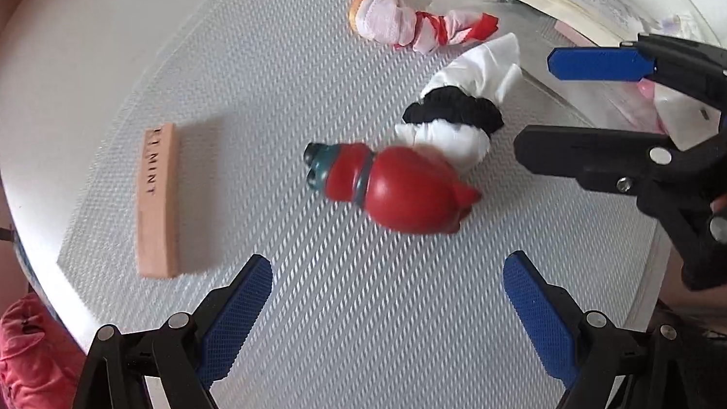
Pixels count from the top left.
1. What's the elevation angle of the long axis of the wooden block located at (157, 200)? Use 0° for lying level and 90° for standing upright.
1°.
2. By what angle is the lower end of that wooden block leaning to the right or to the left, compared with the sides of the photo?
Left by 2°.
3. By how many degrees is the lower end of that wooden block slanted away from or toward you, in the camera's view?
Toward by 6°.
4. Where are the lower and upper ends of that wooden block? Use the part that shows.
(160, 279) and (165, 121)
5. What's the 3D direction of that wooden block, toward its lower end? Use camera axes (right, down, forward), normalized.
[0.05, 0.99, -0.09]
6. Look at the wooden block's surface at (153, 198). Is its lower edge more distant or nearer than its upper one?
Nearer.
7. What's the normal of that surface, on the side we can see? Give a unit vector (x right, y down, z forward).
[0.02, -0.10, -0.99]
